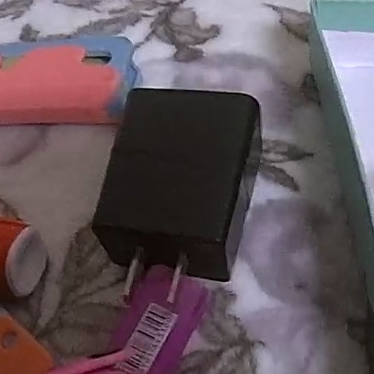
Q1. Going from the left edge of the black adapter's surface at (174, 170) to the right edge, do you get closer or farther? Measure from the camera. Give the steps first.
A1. Normal (right, down, forward): x=-0.14, y=-0.51, z=-0.85
Result: Closer.

